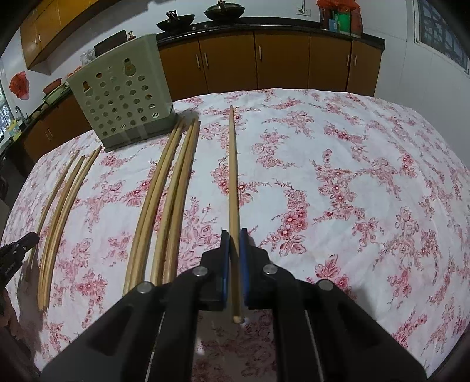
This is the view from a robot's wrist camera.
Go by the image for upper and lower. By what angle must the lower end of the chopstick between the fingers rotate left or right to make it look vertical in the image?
turn it 1 degree left
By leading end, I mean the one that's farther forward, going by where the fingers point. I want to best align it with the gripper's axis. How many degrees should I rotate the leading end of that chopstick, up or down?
turn it 37 degrees down
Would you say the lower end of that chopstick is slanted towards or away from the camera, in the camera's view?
towards
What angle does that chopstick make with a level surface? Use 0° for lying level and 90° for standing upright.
1 degree
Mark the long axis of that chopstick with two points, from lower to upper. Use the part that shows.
(x=236, y=323) and (x=231, y=105)
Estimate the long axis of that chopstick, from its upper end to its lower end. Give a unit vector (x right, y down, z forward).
(0.02, 0.79, -0.62)
